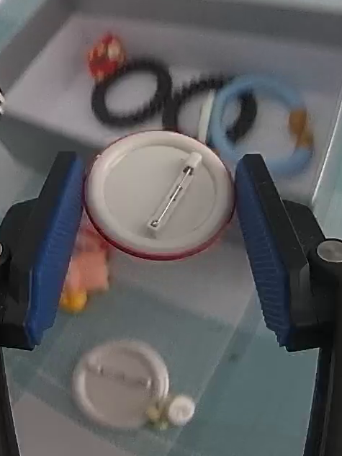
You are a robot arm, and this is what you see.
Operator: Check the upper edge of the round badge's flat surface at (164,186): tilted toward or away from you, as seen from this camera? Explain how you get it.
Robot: Normal (right, down, forward): [0.02, -0.39, -0.92]
Result: away from me
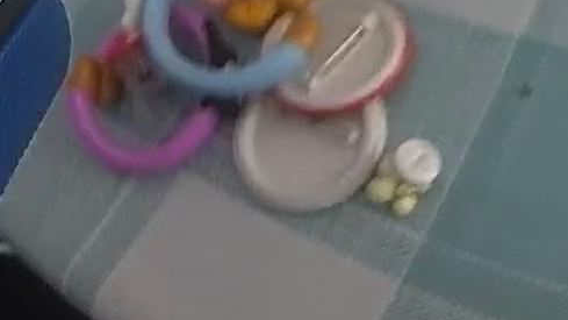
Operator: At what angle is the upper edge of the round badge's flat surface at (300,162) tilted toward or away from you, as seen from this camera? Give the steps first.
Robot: Normal (right, down, forward): [-0.42, -0.27, -0.87]
Result: 17 deg away from me
